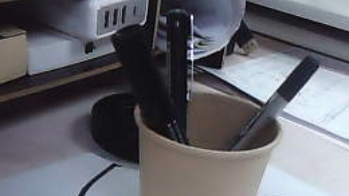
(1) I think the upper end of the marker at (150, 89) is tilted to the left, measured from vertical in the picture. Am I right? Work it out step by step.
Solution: Ends: upper (122, 29); lower (176, 147)
Result: Yes
